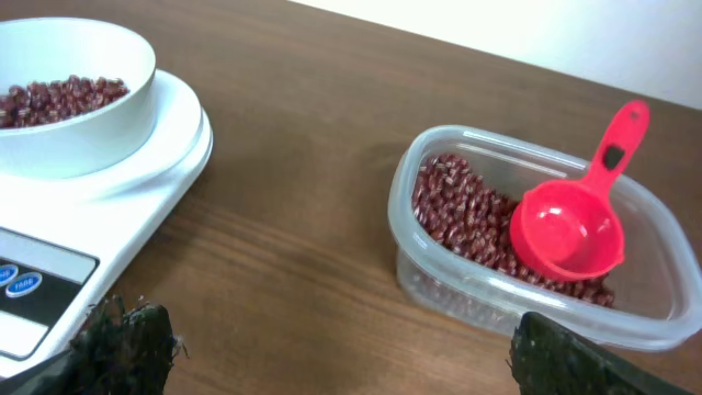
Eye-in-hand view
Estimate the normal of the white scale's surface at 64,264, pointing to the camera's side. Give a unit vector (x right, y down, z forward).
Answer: x=0.16, y=-0.58, z=-0.80
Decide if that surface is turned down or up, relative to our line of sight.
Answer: Up.
